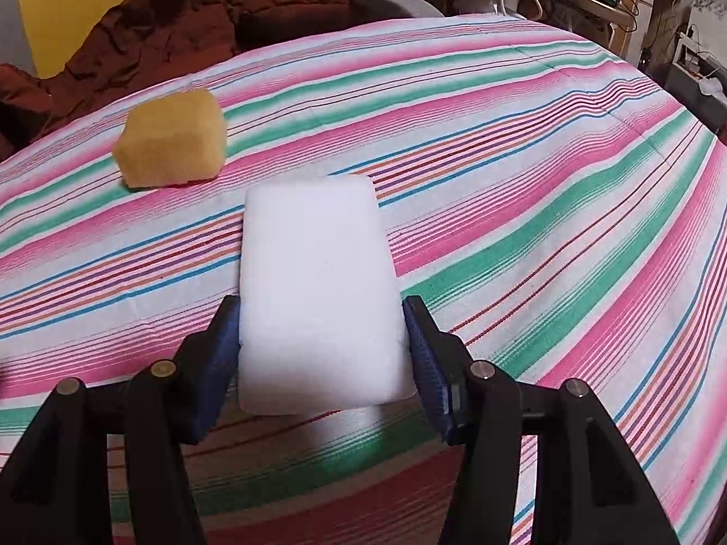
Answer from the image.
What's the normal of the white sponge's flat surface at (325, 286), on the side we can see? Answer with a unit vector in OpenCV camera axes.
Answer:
x=0.07, y=-0.49, z=-0.87
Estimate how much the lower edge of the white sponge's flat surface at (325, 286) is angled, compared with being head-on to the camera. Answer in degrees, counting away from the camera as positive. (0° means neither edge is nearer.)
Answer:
-27
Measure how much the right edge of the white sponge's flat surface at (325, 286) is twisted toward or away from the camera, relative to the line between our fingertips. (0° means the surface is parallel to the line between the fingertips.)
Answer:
Toward the camera by 2°
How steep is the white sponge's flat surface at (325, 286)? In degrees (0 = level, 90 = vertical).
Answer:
4°
